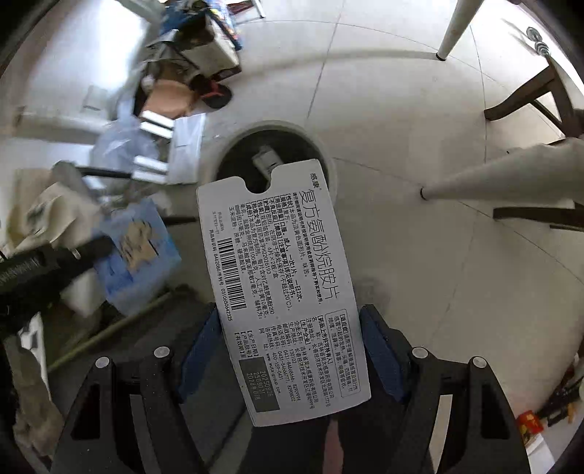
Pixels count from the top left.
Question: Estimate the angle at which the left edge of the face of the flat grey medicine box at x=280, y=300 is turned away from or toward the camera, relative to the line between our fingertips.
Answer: 1° toward

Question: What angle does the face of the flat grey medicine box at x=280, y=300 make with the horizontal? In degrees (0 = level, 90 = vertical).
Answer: 20°

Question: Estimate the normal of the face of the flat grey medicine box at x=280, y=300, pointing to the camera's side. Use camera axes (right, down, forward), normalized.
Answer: [0.03, -0.16, -0.99]

